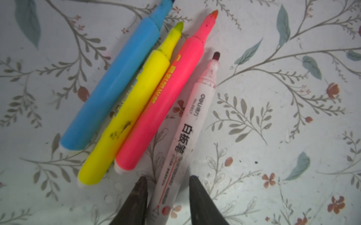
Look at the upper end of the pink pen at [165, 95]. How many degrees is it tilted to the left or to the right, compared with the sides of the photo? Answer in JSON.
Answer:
{"direction": "right", "degrees": 31}
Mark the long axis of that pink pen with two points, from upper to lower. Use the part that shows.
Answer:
[216, 9] and [118, 173]
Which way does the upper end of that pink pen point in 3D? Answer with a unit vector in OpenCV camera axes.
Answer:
[0.54, -0.84, 0.03]
